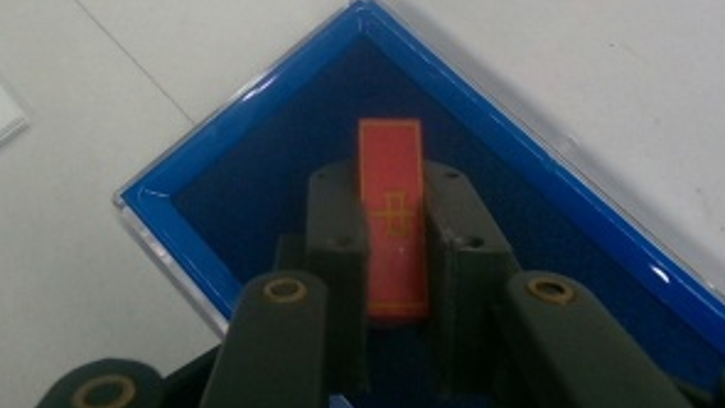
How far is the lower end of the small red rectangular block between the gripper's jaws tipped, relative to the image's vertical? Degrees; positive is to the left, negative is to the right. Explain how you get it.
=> Ends: lower <402, 321>; upper <385, 117>
Result: -5
